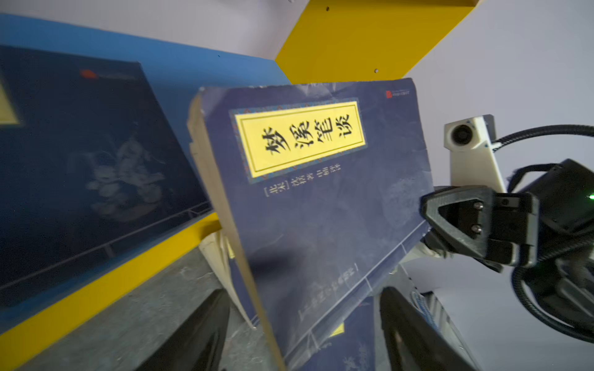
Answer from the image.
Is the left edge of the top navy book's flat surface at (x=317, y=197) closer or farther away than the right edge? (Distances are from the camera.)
closer
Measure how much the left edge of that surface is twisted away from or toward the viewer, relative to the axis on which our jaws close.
37° toward
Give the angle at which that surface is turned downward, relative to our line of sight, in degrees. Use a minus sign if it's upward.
-4
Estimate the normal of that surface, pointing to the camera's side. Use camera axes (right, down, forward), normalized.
(0.60, -0.09, -0.80)
